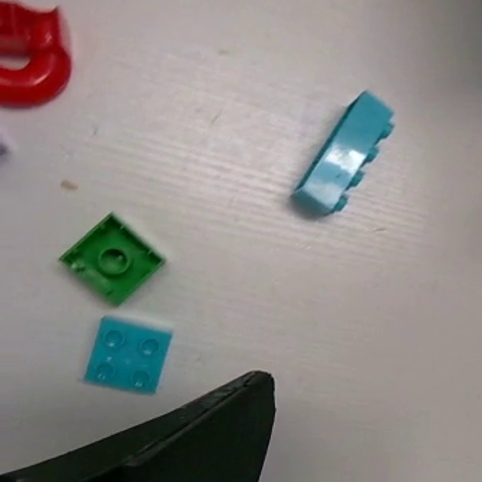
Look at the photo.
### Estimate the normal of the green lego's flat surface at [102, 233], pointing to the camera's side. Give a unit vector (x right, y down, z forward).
x=0.13, y=0.01, z=-0.99

